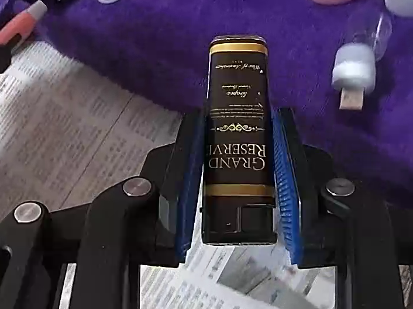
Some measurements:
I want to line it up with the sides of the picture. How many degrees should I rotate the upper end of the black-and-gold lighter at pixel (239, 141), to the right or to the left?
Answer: Turn it to the left by 1°.
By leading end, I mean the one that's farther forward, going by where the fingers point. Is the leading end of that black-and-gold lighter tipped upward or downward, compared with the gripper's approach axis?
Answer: Upward.
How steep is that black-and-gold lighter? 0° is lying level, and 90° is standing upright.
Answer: 1°.
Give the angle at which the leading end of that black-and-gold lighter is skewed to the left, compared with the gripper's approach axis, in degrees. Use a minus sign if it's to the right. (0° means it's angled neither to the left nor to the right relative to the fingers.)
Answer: -1
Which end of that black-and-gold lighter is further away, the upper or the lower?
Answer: The upper end.
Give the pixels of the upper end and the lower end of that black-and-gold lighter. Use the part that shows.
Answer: (240, 35) and (237, 245)
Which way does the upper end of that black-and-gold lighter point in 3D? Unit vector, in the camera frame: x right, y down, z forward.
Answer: [0.06, -0.94, 0.33]
